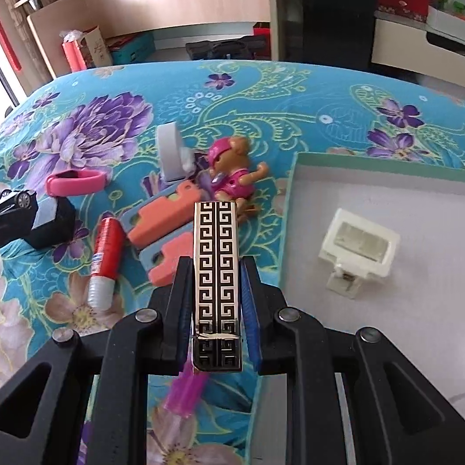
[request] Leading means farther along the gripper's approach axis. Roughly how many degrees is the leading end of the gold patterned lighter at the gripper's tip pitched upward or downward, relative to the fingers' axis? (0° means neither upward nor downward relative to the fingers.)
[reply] 43° upward
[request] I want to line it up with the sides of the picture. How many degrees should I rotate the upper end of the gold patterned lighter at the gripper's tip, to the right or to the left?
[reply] turn it 1° to the right
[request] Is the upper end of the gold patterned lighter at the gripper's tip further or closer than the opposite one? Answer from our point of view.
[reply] further
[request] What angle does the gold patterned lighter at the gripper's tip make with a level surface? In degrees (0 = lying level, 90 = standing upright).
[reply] 6°
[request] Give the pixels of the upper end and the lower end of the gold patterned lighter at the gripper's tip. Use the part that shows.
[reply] column 214, row 201 and column 217, row 371
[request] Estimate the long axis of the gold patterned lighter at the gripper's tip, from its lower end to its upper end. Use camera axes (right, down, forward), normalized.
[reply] [-0.05, -0.91, 0.41]
